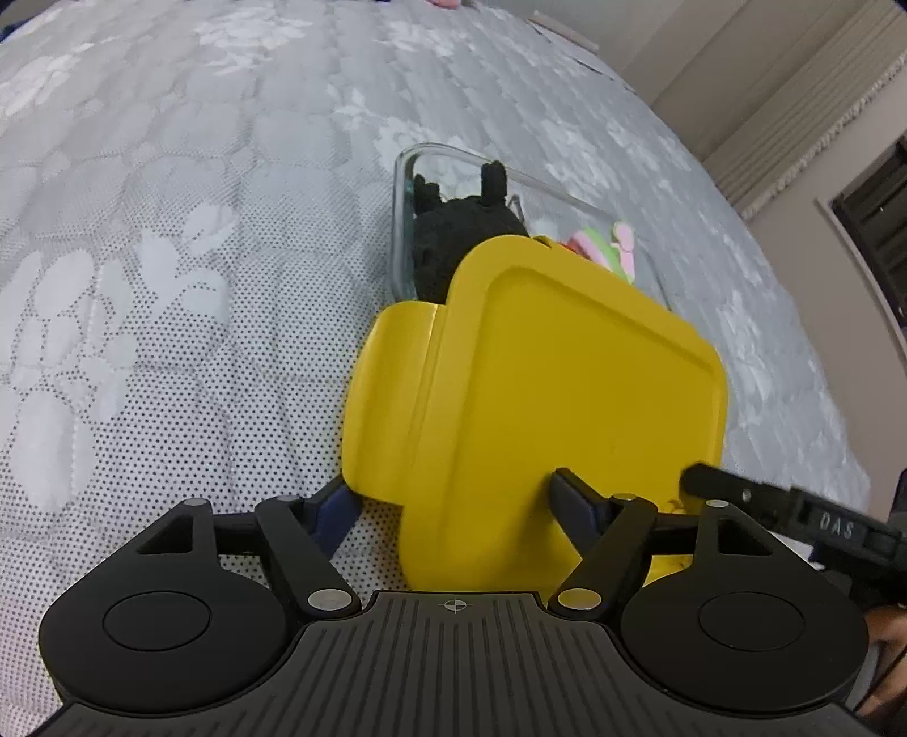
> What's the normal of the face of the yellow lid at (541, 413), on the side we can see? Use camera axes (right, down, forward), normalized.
[0.43, -0.06, -0.90]
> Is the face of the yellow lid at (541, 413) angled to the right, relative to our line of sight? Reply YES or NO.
YES
